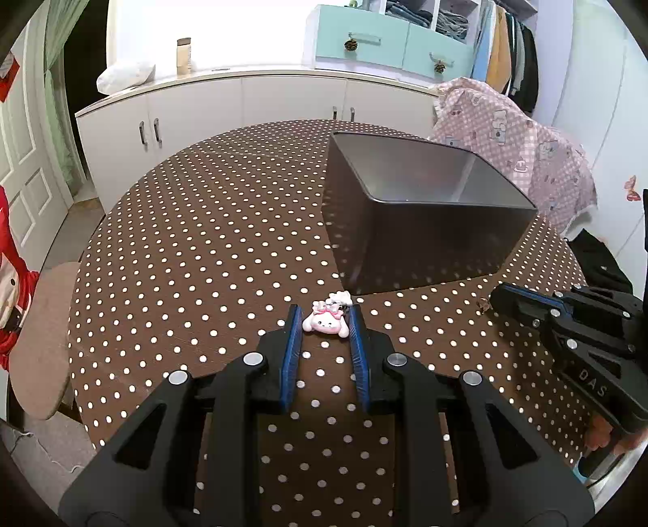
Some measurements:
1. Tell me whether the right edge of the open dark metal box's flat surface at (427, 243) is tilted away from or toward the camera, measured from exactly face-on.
Away
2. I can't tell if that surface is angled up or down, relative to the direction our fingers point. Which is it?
Down
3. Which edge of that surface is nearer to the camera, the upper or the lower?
Upper
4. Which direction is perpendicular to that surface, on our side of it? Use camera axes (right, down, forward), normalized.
[0.18, 0.74, -0.65]
